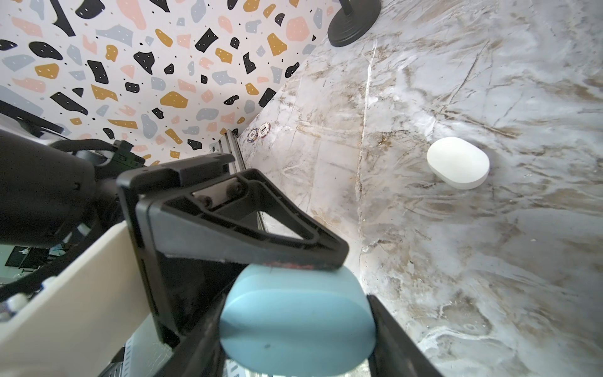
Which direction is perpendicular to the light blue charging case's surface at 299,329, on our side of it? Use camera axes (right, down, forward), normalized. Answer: [0.01, 0.22, -0.97]
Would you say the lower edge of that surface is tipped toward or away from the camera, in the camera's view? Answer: away
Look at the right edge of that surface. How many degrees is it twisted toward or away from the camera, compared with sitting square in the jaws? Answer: 0 degrees
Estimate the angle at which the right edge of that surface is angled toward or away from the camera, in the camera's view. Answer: 0 degrees
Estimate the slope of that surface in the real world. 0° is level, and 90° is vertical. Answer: 51 degrees
